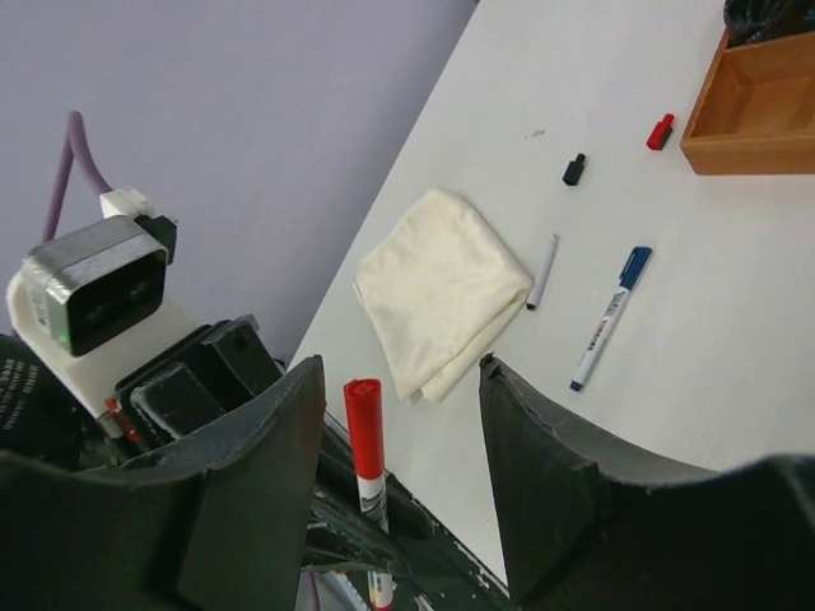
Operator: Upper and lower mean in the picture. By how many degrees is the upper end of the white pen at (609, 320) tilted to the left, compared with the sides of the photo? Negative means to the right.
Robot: -26
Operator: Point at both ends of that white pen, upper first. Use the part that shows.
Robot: (644, 246) and (575, 390)
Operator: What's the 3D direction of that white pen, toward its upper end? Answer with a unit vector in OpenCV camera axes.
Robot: x=0.45, y=-0.89, z=0.03
